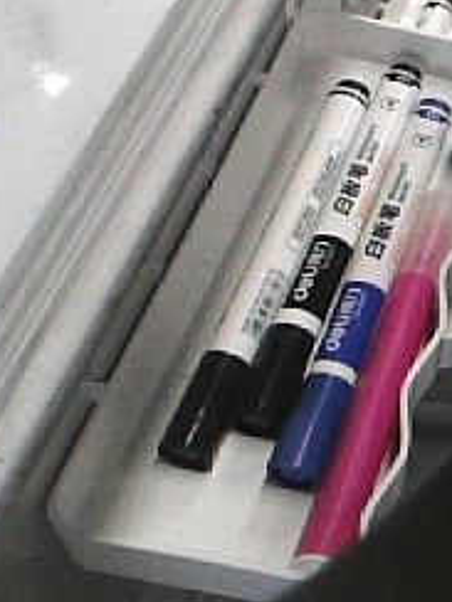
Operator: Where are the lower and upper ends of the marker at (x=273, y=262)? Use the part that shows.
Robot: (x=179, y=465) and (x=357, y=80)
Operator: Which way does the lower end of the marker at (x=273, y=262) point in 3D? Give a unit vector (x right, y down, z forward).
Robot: x=-0.35, y=0.85, z=-0.39
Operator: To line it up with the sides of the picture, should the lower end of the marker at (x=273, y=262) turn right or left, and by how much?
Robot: Turn it 25° right.
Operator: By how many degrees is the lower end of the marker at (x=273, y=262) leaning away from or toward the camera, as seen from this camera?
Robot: 25° toward.
